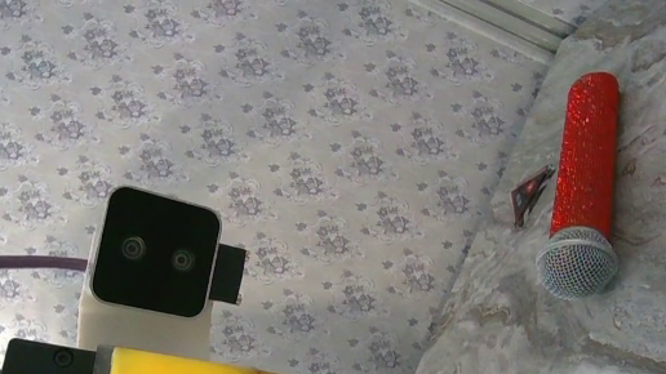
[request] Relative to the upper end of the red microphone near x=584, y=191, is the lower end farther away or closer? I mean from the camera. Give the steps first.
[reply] Ends: lower x=573, y=299; upper x=595, y=72
Axis, upper to lower (right, down, forward): [-0.28, 0.68, -0.68]
Result: Closer.
